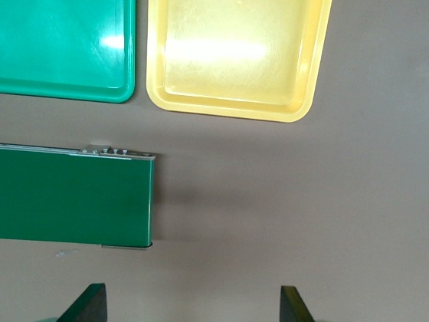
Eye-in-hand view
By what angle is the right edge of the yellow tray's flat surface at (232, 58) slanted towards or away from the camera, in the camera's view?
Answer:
Away by 6°.
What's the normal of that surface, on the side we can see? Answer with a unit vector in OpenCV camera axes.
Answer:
x=0.04, y=0.24, z=-0.97
